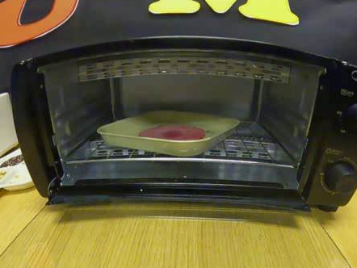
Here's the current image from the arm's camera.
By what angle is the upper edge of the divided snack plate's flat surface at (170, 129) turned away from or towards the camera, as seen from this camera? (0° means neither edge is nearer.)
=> away by 71 degrees
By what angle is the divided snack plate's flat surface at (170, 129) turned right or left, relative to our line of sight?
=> right by 1 degree
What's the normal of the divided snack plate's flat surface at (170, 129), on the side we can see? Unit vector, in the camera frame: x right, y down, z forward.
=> (0.02, -0.94, -0.35)
